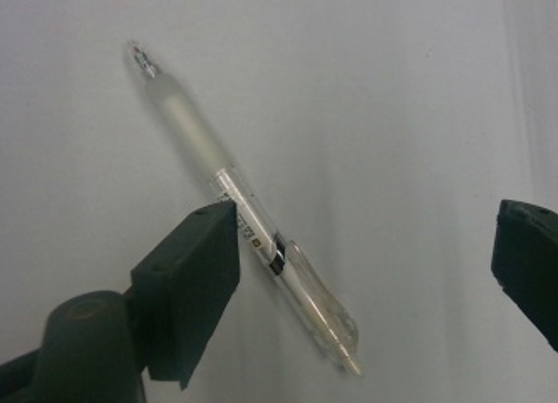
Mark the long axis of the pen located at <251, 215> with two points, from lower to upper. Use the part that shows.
<363, 371> and <127, 42>
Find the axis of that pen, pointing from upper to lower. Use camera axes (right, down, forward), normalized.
(0.57, 0.82, 0.03)
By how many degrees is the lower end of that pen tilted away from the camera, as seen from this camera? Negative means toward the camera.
1
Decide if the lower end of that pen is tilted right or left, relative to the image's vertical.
Right.
